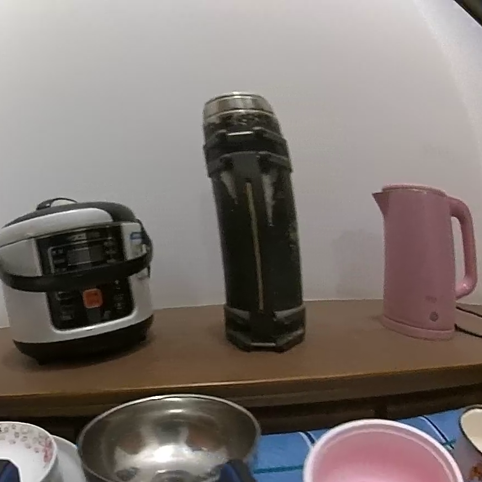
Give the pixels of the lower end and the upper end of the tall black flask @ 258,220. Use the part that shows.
267,351 and 232,93

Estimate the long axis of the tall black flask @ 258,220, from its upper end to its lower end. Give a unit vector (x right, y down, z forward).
x=0.09, y=1.00, z=0.00

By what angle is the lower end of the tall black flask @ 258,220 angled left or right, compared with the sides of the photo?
right by 8 degrees

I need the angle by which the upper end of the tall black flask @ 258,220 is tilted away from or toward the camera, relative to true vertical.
away by 2 degrees

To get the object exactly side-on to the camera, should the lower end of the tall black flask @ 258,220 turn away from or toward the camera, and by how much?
turn it away from the camera by 4 degrees

